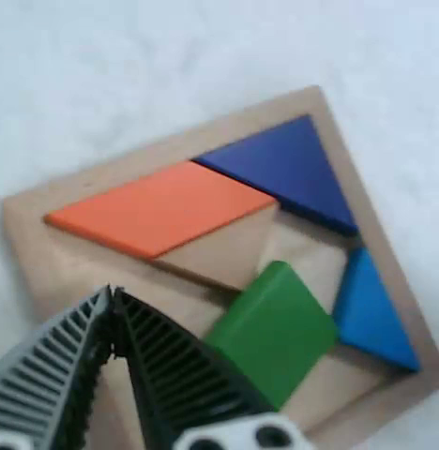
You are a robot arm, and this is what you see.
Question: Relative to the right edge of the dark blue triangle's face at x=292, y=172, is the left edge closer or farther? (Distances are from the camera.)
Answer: closer

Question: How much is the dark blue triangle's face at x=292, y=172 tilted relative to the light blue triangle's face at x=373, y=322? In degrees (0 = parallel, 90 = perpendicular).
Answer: 0°

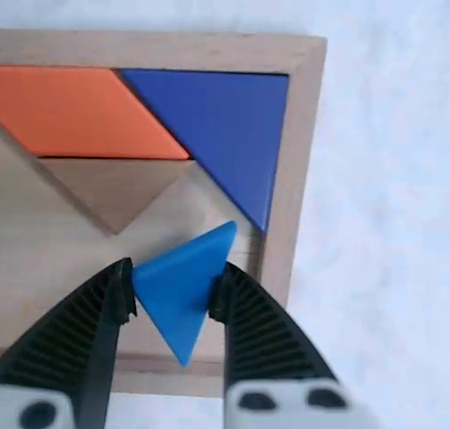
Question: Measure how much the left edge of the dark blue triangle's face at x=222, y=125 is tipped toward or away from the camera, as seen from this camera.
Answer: 6° toward the camera

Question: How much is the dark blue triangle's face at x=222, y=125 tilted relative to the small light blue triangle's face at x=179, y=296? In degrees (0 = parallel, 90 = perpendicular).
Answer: 11°

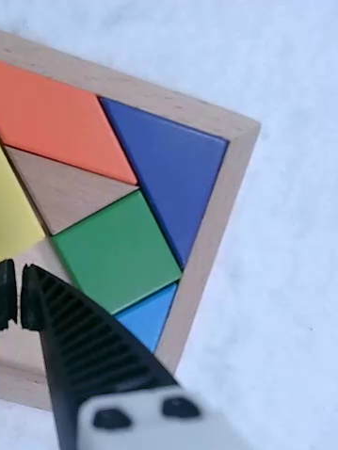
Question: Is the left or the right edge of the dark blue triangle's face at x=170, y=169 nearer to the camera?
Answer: the left edge

